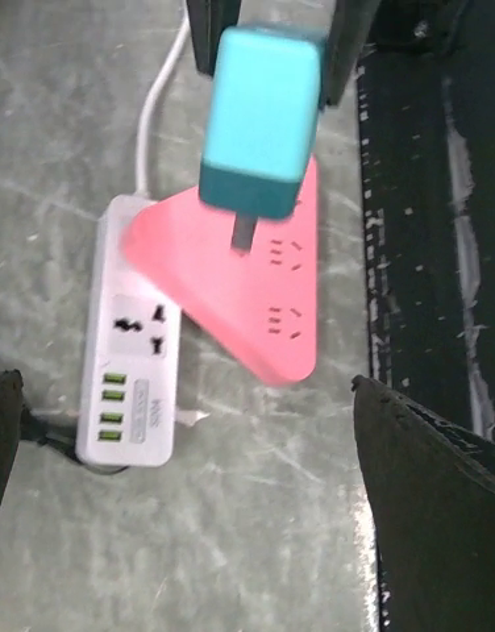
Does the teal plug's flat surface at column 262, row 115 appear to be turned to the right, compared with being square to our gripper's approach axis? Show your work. Normal (right, down, forward): (-0.16, 0.45, -0.88)
Fingers: (-0.03, -0.77, 0.64)
Result: no
